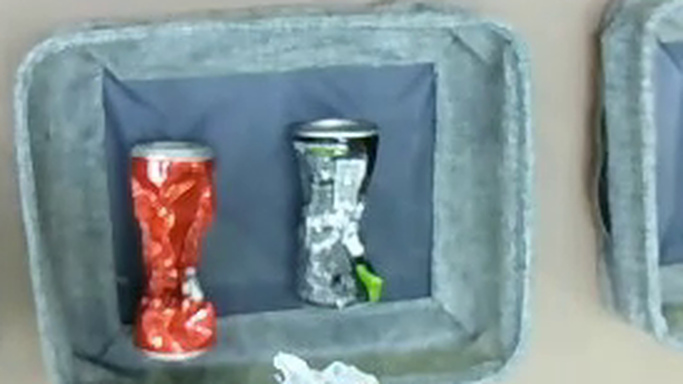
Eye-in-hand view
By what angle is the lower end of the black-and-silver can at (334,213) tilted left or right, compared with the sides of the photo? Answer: 2° left
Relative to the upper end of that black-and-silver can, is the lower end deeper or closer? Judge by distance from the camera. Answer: deeper
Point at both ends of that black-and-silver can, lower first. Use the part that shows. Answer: (330,307) and (337,118)
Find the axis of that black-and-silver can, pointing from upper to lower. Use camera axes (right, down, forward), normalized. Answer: x=-0.03, y=0.95, z=0.30
